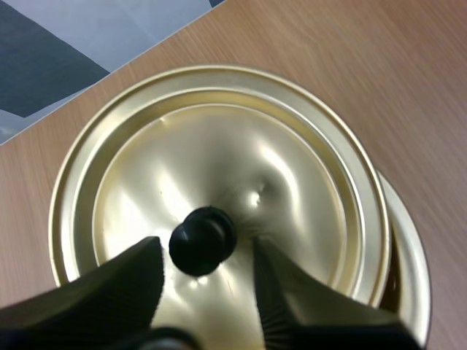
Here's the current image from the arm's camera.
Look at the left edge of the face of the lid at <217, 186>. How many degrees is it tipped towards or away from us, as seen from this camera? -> 10° away from us
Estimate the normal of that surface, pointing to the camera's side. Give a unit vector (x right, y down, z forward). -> [-0.12, -0.03, -0.99]
